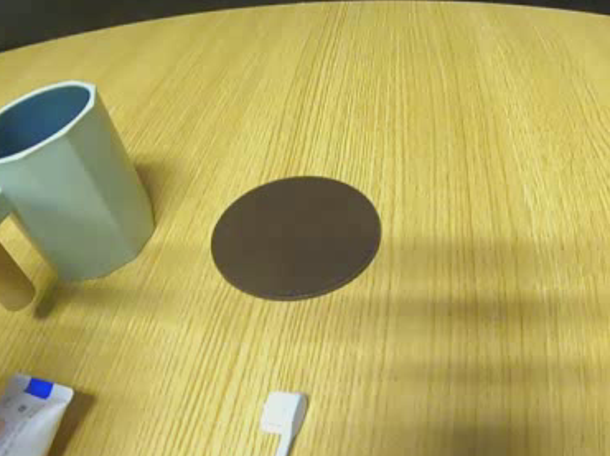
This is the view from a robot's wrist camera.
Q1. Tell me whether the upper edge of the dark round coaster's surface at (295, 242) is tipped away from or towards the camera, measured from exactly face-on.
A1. away from the camera

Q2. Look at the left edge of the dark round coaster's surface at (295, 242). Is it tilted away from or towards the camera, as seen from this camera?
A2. away from the camera

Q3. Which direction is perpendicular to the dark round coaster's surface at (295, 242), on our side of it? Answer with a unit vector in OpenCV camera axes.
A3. x=-0.12, y=-0.67, z=-0.73

